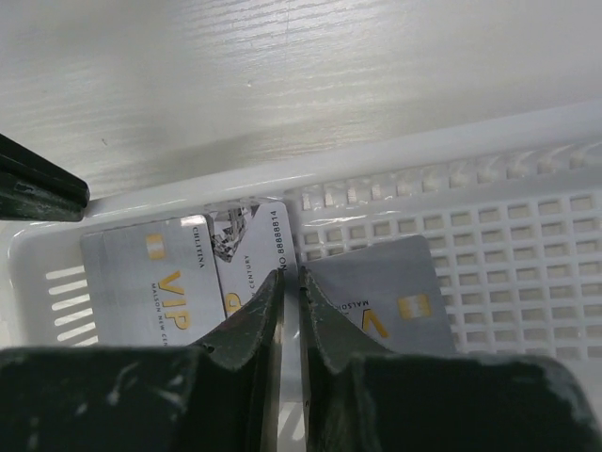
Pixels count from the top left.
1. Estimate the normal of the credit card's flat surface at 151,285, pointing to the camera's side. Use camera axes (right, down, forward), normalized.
[-0.24, 0.10, -0.97]
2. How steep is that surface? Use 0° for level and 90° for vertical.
5 degrees
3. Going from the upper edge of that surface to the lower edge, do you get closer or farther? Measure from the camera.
Farther
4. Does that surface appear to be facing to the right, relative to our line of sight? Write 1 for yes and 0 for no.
0
